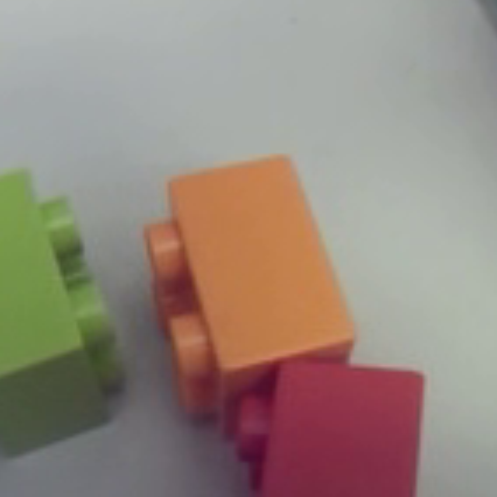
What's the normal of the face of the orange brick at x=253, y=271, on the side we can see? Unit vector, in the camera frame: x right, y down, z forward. (0.02, -0.48, -0.88)
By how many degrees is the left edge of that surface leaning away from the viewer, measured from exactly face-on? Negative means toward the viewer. -2
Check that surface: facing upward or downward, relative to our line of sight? Up
